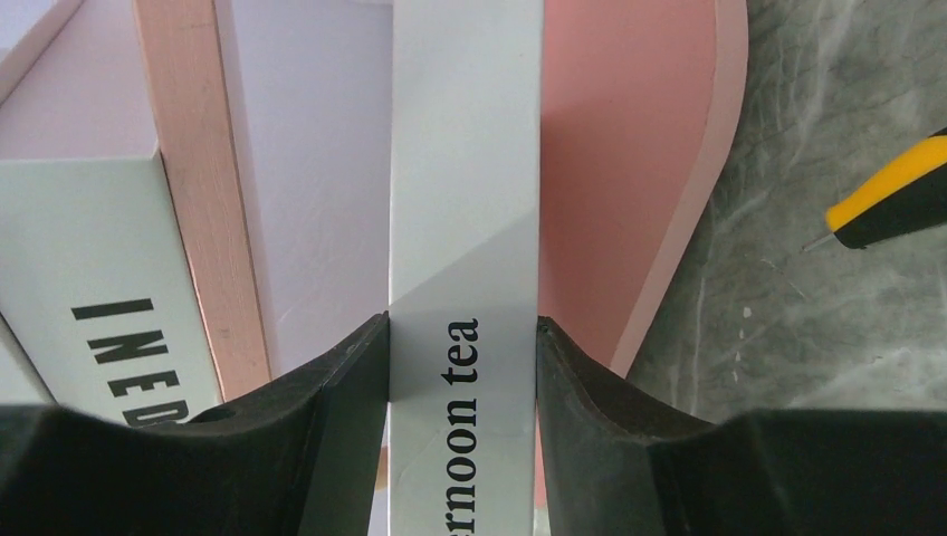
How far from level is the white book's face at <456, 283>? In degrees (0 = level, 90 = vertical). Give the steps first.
Normal (right, down, forward): [-0.02, 0.03, -1.00]
Up: [-0.92, 0.12, -0.37]
Result: 67°
